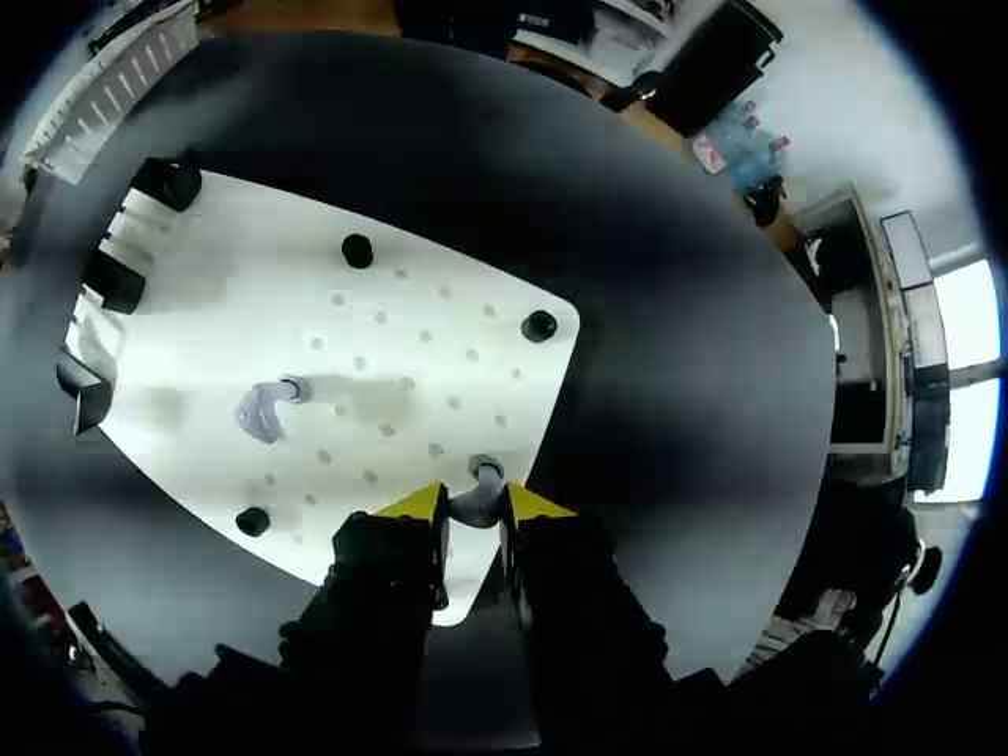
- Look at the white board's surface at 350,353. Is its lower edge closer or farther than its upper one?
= closer
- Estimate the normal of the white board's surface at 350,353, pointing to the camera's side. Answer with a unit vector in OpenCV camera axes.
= x=0.27, y=-0.08, z=-0.96
